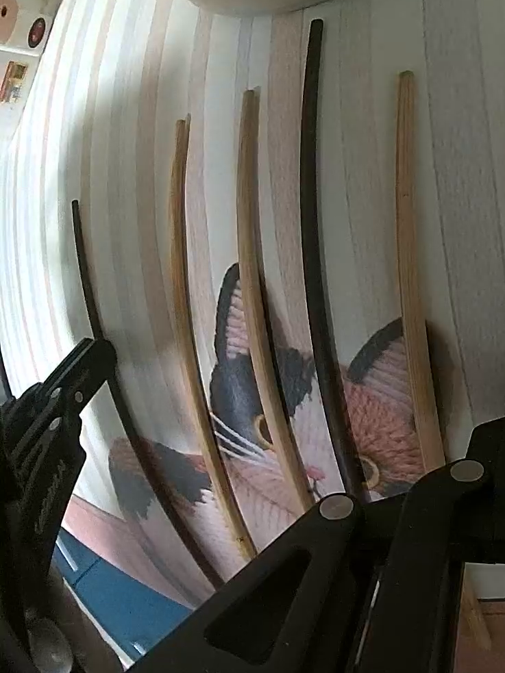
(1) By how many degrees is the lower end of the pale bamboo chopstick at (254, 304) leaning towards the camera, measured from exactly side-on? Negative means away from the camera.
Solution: -10
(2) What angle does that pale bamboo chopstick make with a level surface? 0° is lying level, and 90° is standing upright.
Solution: 0 degrees
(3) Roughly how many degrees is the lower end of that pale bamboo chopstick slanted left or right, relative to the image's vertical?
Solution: right by 7 degrees
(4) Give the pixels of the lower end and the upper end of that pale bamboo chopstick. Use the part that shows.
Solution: (305, 512) and (252, 89)
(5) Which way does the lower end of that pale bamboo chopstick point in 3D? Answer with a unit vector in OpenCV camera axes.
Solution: (0.16, 0.97, 0.21)
